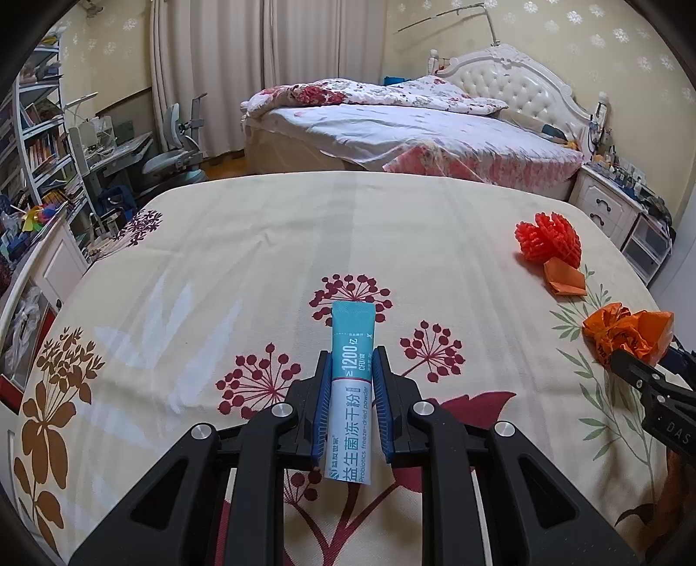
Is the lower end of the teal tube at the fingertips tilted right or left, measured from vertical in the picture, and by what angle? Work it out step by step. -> Ends: lower (347, 483); upper (353, 301)
Result: 2 degrees left
